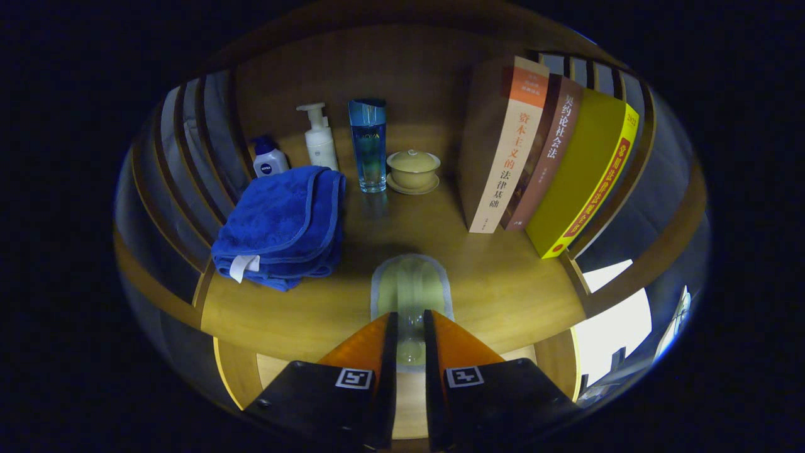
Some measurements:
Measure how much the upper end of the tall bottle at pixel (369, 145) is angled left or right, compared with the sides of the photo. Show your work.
Ends: upper (367, 99); lower (373, 193)
Result: left by 4 deg

